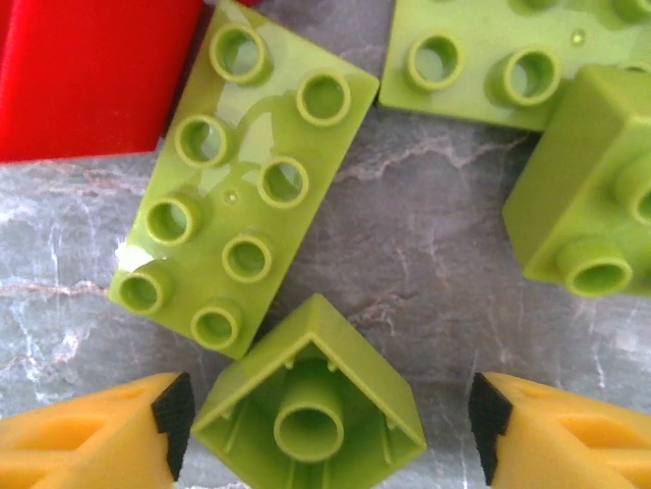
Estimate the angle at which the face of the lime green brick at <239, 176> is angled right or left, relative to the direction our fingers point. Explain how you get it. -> Normal (right, down, forward): x=-0.03, y=0.25, z=-0.97
Fingers: x=0.01, y=-0.44, z=0.90
Result: Left by 1 degree.
